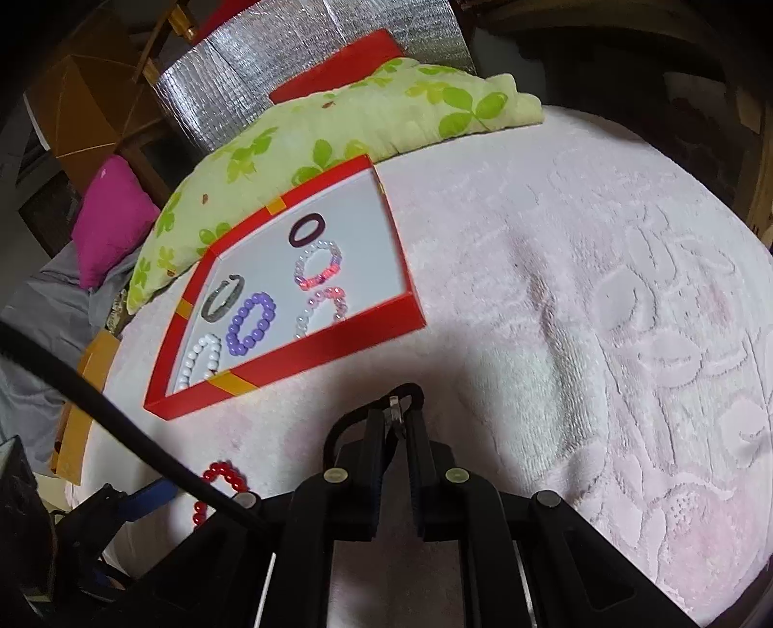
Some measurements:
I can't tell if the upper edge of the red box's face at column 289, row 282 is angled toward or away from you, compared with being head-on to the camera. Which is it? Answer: away
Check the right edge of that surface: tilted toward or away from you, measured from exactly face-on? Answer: toward
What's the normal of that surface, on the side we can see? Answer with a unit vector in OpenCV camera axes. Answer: [-0.37, -0.60, -0.71]
